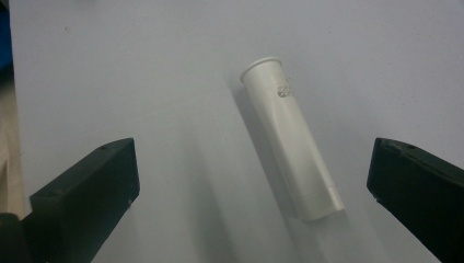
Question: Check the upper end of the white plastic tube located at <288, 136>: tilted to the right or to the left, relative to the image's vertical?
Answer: left

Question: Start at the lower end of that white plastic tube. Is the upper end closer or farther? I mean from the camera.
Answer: farther

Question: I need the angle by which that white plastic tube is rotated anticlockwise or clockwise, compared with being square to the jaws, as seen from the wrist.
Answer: 24° anticlockwise

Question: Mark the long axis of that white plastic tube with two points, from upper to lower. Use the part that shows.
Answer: <255, 62> and <324, 216>

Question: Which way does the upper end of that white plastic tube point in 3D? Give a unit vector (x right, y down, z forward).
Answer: x=-0.35, y=-0.91, z=0.24

